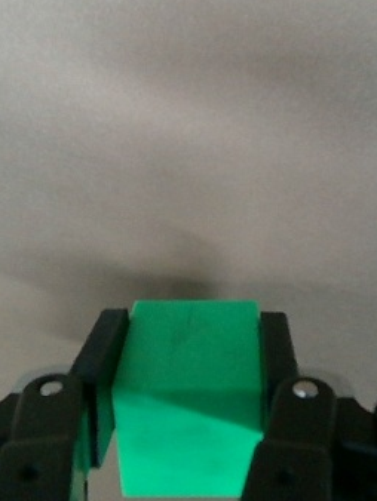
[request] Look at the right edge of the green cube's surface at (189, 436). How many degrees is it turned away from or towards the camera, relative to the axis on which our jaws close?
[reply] 0 degrees
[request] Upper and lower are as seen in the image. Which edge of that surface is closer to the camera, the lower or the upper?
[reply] Upper
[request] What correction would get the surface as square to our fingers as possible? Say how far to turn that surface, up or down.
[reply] Turn it 13 degrees up
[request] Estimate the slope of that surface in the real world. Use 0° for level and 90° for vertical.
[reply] 1 degree
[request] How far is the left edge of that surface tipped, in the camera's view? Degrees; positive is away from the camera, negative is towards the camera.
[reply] 5
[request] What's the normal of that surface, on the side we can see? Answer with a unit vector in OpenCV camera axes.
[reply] (-0.07, 0.46, -0.89)
